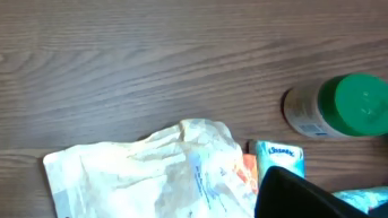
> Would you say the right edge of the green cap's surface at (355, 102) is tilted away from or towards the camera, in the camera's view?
Away.
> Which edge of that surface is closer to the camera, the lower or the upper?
Lower.
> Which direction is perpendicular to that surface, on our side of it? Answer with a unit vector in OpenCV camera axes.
(0.41, -0.09, -0.91)
